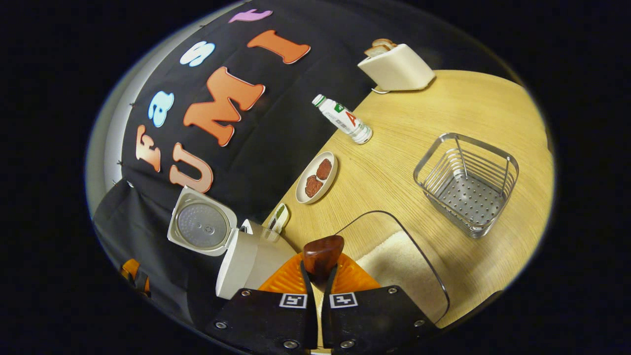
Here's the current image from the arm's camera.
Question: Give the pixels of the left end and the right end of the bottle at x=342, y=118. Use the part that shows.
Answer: x=315, y=97 and x=368, y=140

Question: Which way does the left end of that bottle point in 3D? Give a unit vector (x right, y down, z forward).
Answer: (-0.76, -0.58, -0.30)

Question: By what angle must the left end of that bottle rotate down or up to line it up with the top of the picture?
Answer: Turn it 39° down

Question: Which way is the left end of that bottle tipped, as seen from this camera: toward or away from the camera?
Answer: Toward

